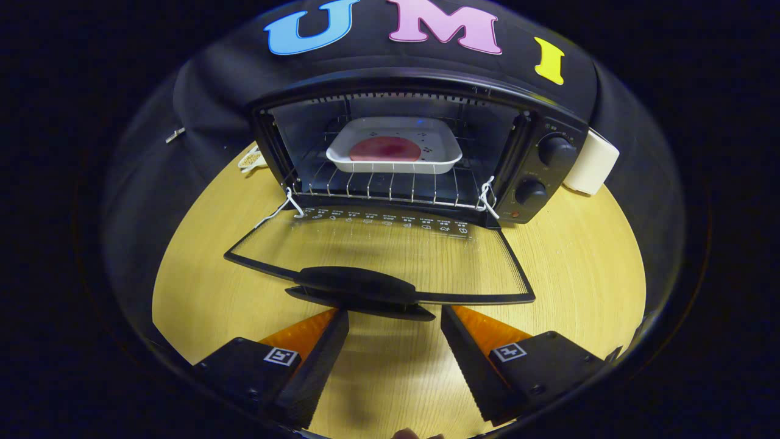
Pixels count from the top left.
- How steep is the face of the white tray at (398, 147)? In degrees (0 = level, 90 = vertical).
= 2°
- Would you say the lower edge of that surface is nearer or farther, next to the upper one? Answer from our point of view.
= Nearer
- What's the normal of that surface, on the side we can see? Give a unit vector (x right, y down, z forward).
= x=-0.06, y=-0.55, z=-0.83
